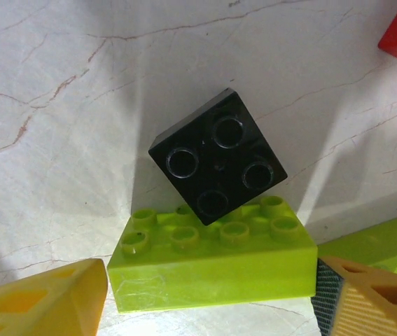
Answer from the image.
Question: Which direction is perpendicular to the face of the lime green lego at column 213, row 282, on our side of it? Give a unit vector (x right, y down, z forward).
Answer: (0.00, 0.27, -0.96)

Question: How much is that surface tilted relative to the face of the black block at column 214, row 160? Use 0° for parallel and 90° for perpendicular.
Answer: 3°

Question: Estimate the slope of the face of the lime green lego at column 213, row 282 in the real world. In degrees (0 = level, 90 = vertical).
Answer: 4°

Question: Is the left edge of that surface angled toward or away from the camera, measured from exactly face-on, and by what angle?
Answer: toward the camera by 4°

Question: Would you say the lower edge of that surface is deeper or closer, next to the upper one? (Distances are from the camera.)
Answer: deeper

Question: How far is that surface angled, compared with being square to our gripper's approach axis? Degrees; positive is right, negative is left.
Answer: 2

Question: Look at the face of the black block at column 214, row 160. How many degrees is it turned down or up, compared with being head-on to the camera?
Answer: down by 17°

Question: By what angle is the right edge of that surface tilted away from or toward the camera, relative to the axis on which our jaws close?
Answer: away from the camera by 2°

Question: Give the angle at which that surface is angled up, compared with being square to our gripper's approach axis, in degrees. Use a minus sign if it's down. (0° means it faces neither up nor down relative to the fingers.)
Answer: 7

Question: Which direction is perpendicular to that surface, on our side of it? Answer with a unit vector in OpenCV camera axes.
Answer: (0.01, 0.32, -0.95)

